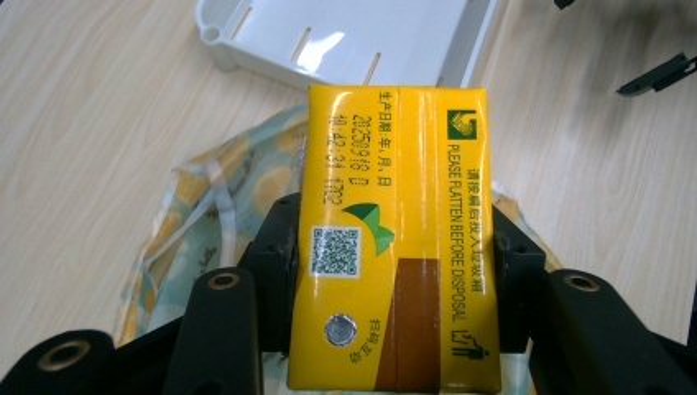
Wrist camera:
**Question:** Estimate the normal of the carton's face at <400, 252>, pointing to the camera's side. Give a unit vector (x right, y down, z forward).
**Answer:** (0.01, -0.25, -0.97)

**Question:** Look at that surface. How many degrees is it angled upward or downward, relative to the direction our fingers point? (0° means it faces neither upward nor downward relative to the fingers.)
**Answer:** 32 degrees upward.

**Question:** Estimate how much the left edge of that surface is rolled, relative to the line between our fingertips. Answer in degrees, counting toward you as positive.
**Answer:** 1

